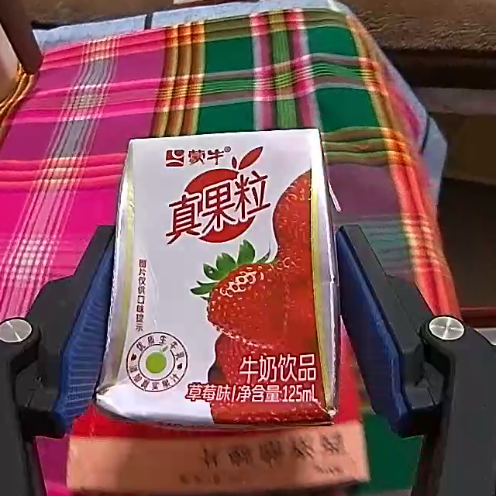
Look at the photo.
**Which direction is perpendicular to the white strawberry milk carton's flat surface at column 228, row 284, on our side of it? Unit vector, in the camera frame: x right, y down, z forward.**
x=-0.11, y=-0.37, z=-0.92

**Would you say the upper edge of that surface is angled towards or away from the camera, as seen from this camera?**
away

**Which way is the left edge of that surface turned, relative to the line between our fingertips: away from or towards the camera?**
away

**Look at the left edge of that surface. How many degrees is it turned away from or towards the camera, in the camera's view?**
9 degrees away

